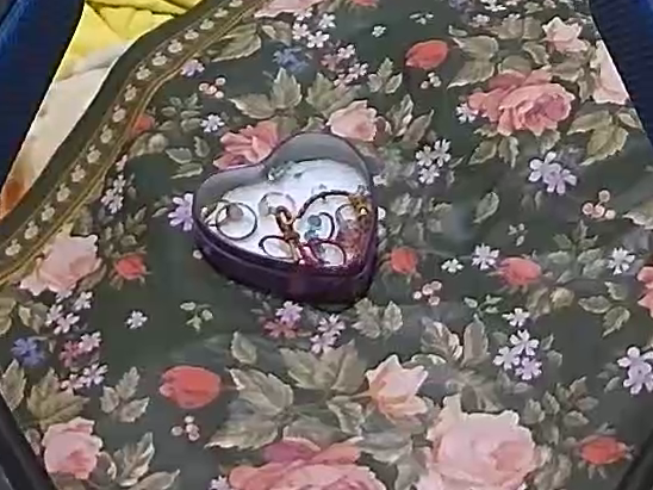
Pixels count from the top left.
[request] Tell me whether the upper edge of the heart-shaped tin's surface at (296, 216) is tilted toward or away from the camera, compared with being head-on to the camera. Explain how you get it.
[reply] Normal (right, down, forward): (-0.07, -0.64, -0.77)
Result: away
